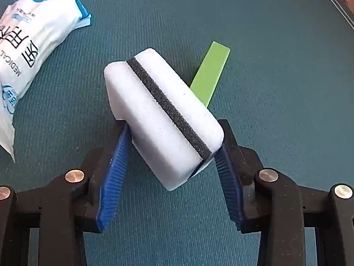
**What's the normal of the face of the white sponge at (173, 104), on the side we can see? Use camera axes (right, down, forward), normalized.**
(0.03, -0.32, -0.95)

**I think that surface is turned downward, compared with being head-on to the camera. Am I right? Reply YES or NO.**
NO

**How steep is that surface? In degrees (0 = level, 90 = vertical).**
13 degrees

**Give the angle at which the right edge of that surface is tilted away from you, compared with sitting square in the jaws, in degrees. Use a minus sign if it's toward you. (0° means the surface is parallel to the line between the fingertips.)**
0

